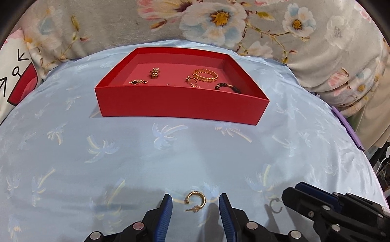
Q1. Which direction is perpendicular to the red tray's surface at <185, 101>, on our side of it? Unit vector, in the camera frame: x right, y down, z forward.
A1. [0.08, 0.63, -0.77]

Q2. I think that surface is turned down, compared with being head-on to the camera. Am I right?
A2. yep

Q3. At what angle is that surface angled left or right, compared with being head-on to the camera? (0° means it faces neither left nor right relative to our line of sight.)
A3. 2° right

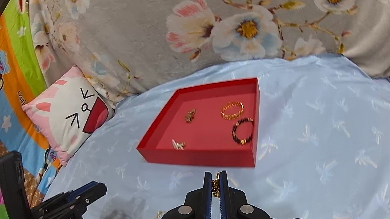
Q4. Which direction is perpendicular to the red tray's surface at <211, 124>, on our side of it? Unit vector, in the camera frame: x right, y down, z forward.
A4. [-0.35, -0.78, -0.52]

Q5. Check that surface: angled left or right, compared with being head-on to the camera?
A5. left

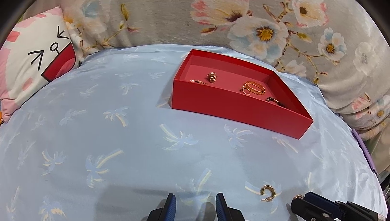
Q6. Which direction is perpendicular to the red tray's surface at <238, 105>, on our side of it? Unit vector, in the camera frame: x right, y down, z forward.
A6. [-0.09, 0.55, -0.83]

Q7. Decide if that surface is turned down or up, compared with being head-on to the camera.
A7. down

